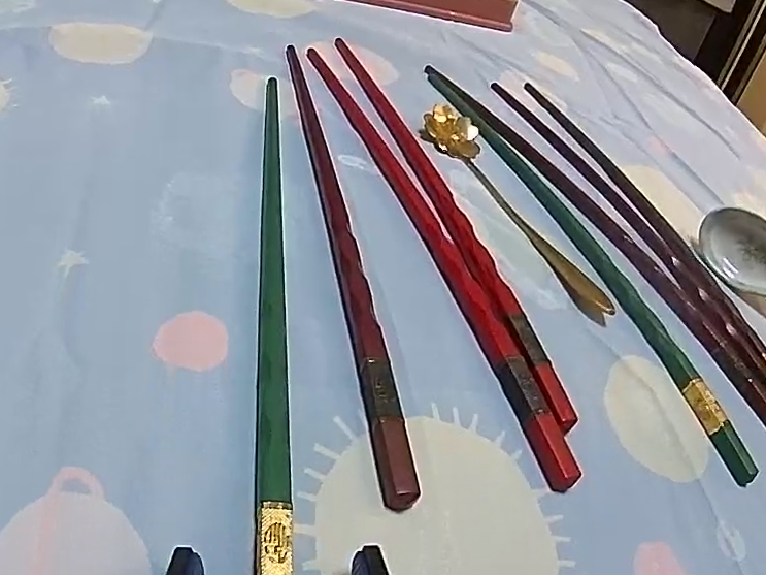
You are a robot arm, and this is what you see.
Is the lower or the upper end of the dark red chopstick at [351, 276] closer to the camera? lower
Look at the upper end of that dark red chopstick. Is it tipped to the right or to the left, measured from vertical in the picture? left
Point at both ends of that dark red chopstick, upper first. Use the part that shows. [288, 47] and [405, 510]
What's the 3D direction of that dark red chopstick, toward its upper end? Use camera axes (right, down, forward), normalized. (-0.20, -0.70, 0.68)
